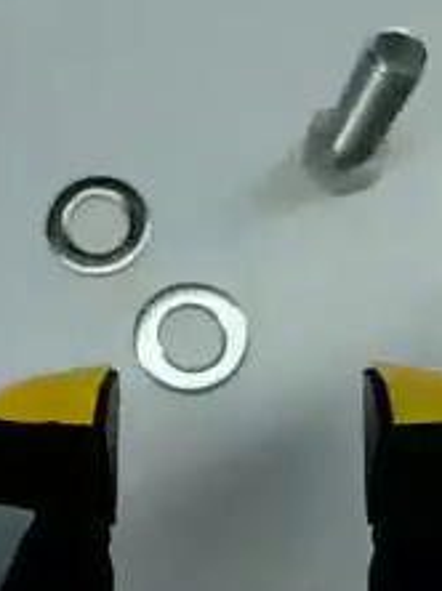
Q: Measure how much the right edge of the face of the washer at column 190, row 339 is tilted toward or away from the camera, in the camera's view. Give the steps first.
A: Normal (right, down, forward): x=0.06, y=-0.21, z=-0.98
Result: Away by 1°
